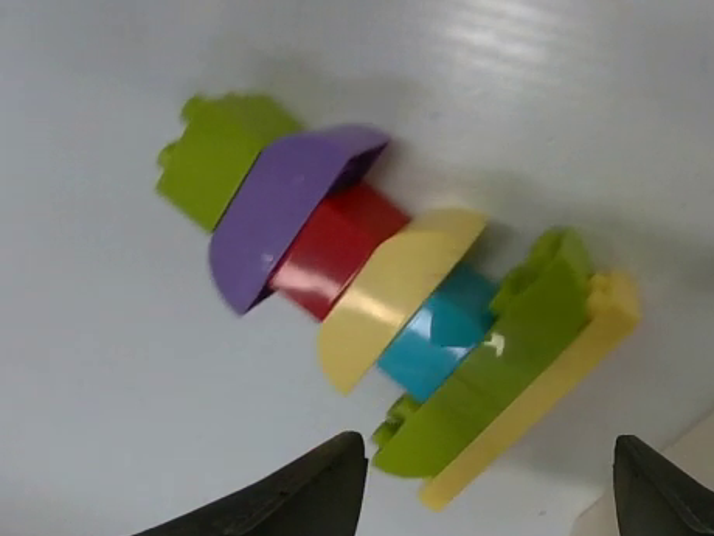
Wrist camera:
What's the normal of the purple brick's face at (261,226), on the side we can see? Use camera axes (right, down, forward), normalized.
x=-0.40, y=0.26, z=-0.88
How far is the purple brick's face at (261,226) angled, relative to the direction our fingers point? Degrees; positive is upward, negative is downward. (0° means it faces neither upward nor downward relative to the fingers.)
25
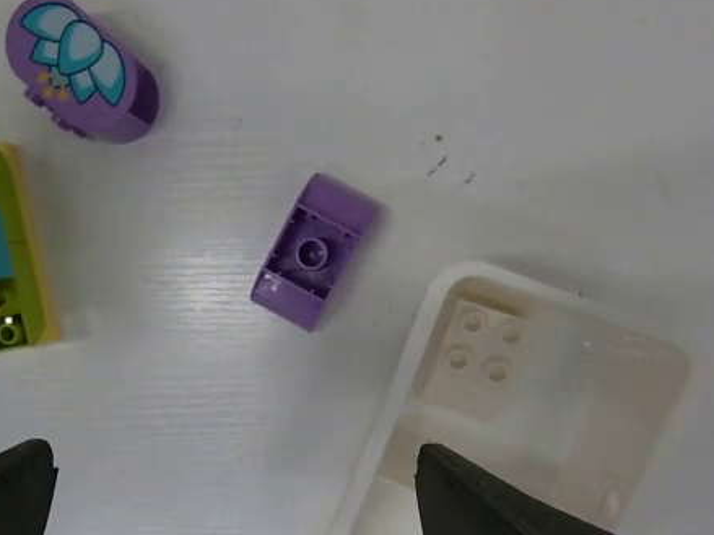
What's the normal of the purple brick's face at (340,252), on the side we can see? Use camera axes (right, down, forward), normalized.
x=-0.11, y=-0.07, z=-0.99
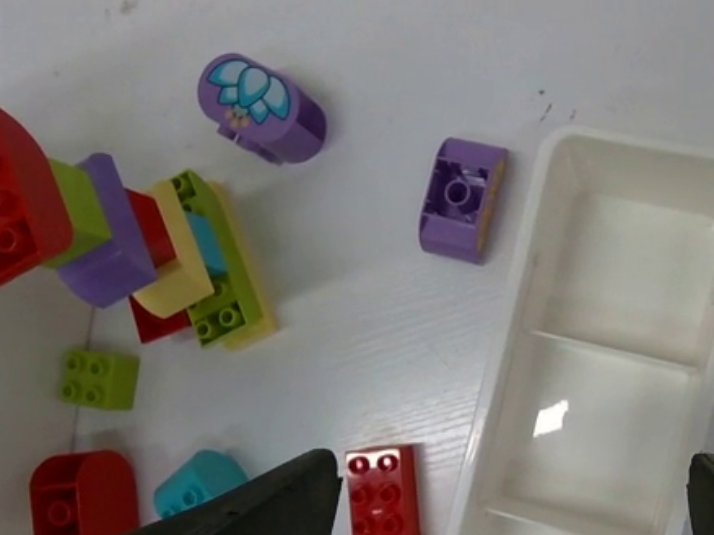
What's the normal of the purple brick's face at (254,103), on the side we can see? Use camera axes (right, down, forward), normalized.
x=-0.42, y=-0.17, z=-0.89
